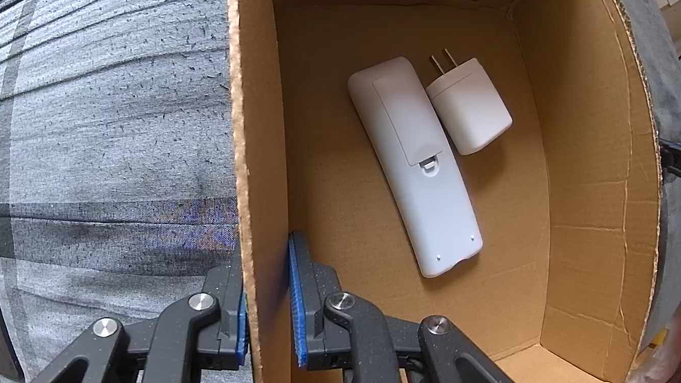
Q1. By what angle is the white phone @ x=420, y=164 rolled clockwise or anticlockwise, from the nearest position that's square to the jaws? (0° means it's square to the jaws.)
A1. Anticlockwise by 26°.

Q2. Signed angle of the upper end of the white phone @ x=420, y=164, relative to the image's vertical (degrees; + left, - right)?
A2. 23

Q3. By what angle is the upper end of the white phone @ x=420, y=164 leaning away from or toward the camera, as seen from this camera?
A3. Toward by 5°.

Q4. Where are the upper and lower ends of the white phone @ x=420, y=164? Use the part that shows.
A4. x=371, y=64 and x=458, y=267

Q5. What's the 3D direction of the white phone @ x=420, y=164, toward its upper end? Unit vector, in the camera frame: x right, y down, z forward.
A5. [-0.41, -0.91, -0.06]

